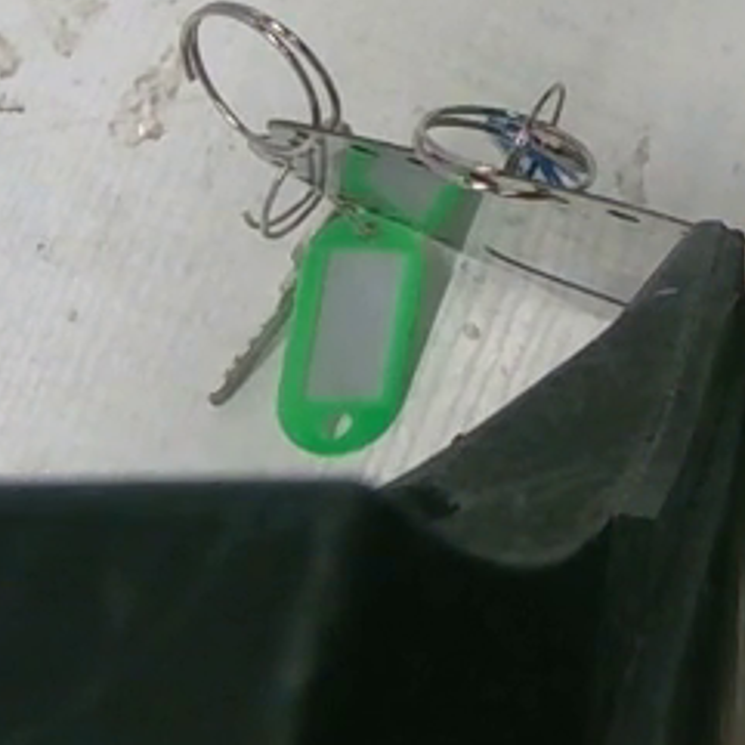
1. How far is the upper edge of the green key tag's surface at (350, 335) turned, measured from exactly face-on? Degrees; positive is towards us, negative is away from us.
-5
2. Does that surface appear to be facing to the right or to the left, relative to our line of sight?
to the left
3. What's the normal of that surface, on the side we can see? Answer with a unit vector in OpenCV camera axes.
(-0.22, -0.06, -0.97)
